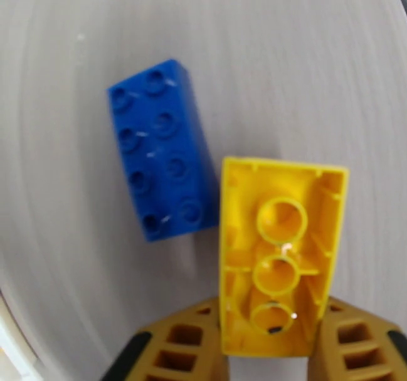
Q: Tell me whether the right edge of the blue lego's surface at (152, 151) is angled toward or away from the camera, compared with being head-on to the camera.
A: Toward.
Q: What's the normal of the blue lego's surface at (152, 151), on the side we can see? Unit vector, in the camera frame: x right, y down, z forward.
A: [-0.20, 0.17, -0.96]
